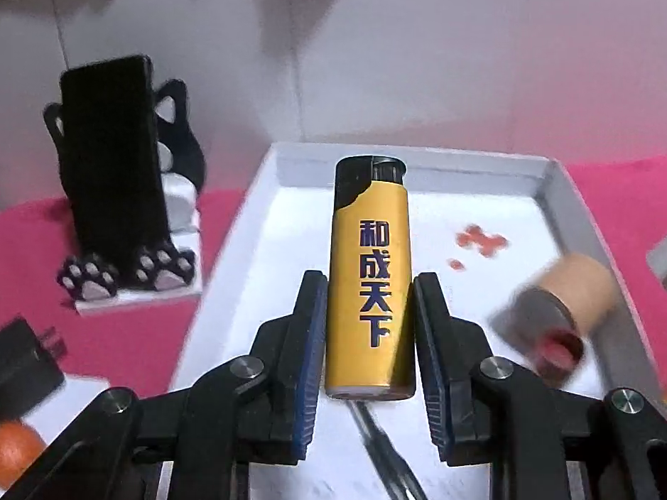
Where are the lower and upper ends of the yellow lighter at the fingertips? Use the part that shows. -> 365,399 and 375,155
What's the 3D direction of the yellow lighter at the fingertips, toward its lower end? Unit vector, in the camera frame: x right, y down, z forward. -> [-0.08, 0.87, -0.49]
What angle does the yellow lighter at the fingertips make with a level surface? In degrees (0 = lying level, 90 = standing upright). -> 16 deg
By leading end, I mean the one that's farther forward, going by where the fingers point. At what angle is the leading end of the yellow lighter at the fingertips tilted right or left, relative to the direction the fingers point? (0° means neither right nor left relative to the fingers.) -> 3 deg right
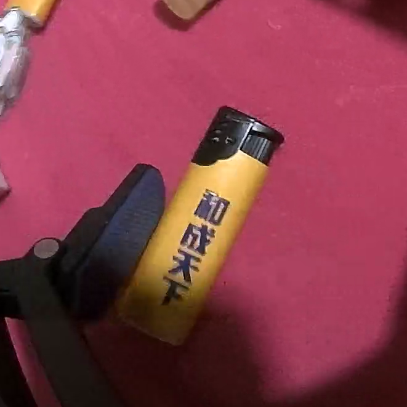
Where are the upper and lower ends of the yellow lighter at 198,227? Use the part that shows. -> 252,116 and 149,336
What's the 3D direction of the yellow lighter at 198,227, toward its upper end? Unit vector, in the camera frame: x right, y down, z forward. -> [0.44, -0.90, -0.01]
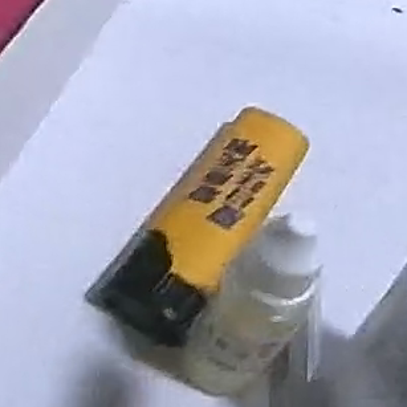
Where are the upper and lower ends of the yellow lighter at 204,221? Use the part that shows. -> 275,113 and 131,328
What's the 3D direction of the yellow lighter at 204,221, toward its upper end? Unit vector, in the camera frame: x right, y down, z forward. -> [0.45, -0.66, 0.60]
